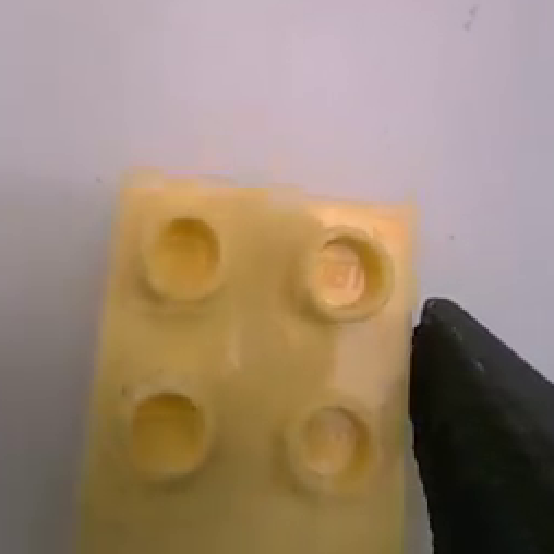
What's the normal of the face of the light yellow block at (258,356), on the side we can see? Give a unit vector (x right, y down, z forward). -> [0.12, -0.02, -0.99]
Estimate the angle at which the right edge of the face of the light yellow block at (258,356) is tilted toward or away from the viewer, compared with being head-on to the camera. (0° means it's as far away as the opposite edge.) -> Away by 6°
